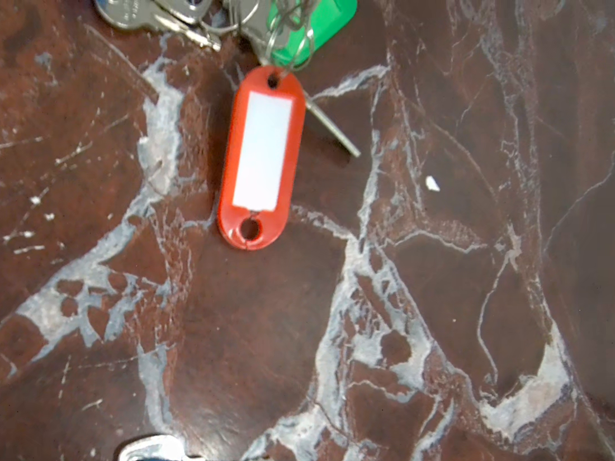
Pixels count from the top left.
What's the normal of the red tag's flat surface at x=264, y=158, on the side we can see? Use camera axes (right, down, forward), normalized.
x=0.55, y=-0.11, z=-0.83
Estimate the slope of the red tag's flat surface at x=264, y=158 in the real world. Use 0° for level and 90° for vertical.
13 degrees.
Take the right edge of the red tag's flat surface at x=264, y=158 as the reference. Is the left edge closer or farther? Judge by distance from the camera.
Closer.
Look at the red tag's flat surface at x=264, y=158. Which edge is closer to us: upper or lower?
The lower edge.
